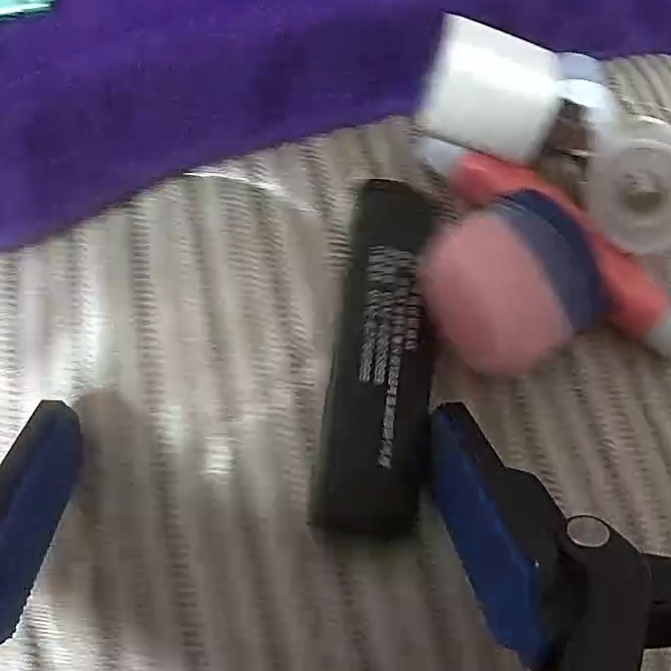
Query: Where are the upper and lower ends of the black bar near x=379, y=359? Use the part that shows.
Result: x=389, y=180 and x=360, y=538
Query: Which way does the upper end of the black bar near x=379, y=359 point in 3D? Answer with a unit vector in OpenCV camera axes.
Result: [0.10, -0.92, 0.38]
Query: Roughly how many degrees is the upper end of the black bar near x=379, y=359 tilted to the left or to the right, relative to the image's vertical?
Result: 5° to the right
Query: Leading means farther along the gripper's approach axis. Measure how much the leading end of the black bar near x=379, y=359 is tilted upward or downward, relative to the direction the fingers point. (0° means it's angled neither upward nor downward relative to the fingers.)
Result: 46° upward
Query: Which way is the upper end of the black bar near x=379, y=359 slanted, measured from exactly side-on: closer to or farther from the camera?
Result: farther from the camera
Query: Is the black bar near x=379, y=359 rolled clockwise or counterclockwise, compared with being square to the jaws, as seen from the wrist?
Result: clockwise
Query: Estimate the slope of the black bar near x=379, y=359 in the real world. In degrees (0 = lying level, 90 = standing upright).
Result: 1°
